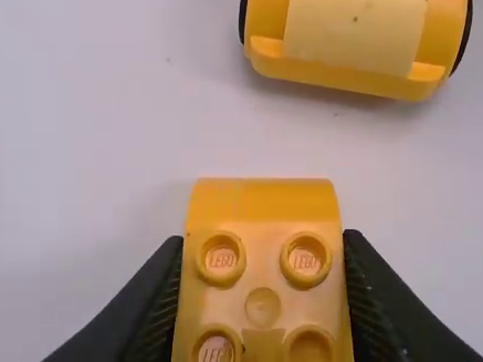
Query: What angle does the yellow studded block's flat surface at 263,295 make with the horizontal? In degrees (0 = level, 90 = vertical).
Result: 1 deg
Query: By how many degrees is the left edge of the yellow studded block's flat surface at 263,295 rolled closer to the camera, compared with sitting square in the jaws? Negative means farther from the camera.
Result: 1
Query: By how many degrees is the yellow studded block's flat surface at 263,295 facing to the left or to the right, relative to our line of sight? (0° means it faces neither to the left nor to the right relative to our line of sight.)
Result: 0 deg
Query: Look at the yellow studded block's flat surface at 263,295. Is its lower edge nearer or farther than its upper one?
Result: Nearer
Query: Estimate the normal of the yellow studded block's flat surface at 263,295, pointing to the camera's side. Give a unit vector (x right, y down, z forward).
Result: x=-0.04, y=-0.38, z=-0.93
